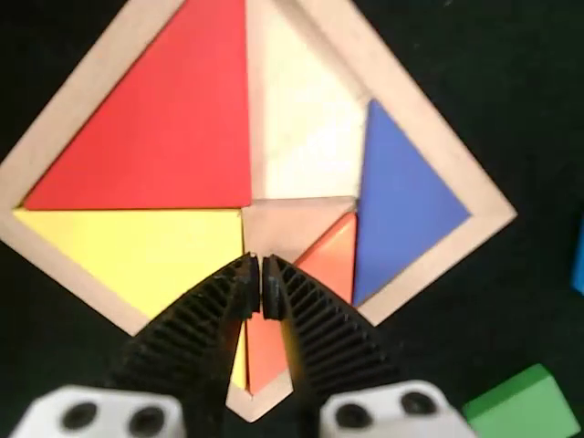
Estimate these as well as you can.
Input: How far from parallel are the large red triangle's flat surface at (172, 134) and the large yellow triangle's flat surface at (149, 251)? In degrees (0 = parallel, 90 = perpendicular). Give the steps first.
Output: Normal (right, down, forward): (0.07, 0.34, -0.94)
Other normal: (0.08, 0.33, -0.94)
Result: 1 degree
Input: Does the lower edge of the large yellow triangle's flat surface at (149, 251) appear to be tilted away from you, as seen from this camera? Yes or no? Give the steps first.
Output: Normal (right, down, forward): (0.08, 0.33, -0.94)
Result: yes
